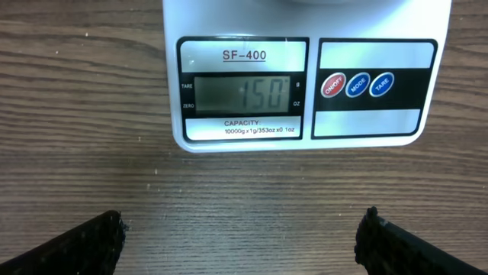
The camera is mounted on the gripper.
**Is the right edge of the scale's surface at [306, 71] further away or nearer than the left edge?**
Further away.

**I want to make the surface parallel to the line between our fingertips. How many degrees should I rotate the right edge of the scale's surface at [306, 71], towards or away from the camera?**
Turn it 5° towards the camera.

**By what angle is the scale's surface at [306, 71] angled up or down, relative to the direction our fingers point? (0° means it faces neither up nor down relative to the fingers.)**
9° up.

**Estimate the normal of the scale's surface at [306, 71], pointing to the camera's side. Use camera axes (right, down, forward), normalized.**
x=0.09, y=0.29, z=-0.95

